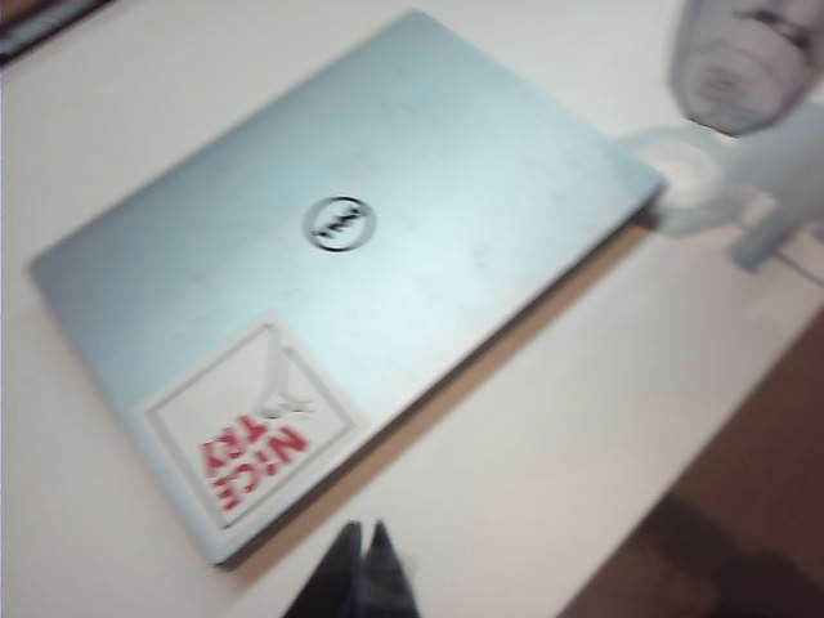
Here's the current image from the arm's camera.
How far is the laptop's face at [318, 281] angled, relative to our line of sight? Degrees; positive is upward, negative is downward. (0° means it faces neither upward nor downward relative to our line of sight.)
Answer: 31
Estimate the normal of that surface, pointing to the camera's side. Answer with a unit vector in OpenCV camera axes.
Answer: (-0.10, -0.45, -0.89)
